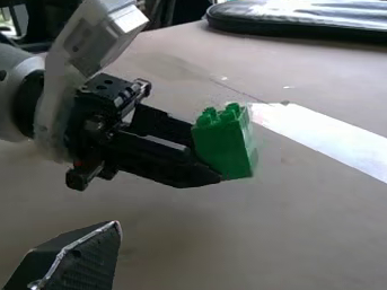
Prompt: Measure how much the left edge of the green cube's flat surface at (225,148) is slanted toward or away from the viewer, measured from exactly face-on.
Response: away by 11 deg

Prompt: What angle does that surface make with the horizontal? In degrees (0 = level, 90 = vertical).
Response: 84 deg

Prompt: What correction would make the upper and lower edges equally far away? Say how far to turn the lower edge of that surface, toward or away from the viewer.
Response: turn it toward the viewer by 33 deg

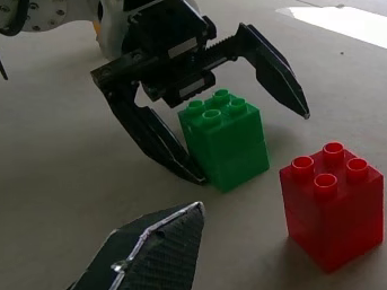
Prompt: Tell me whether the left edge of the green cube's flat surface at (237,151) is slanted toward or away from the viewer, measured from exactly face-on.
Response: toward

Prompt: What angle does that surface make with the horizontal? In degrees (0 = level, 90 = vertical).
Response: 86 deg

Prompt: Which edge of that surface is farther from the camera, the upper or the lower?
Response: lower

